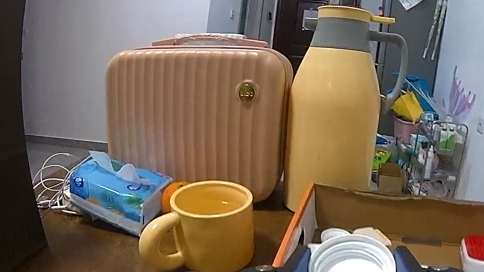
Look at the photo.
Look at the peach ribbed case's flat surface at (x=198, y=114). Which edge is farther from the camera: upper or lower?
lower

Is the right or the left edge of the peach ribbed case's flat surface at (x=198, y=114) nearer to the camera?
right

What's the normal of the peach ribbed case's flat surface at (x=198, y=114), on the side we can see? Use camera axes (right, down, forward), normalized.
(-0.26, 0.23, -0.94)

